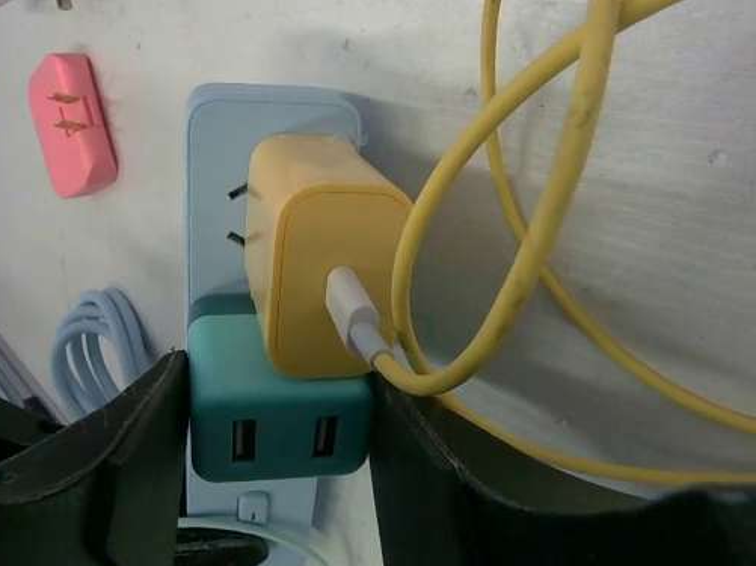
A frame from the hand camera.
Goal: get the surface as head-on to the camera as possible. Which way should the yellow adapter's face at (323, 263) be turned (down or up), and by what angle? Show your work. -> Normal (right, down, forward): (0.33, 0.33, -0.88)
Result: turn it up by 18 deg
